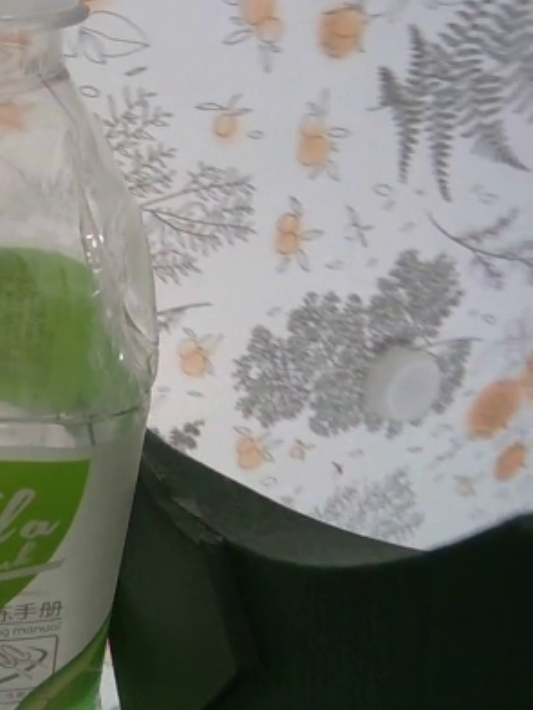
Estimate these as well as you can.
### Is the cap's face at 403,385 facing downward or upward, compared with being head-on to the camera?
Downward

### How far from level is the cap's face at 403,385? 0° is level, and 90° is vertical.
0°

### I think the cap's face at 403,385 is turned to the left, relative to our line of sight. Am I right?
No

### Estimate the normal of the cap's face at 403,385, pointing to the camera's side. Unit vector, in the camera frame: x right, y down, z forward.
(0.62, 0.32, -0.71)

